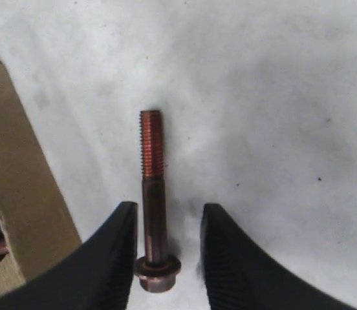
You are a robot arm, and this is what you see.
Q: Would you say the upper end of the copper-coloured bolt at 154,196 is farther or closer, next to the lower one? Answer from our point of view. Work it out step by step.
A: Ends: upper 150,110; lower 158,292
Axis, lower to upper (right, down, forward): [-0.04, -0.99, -0.12]
Result: Closer
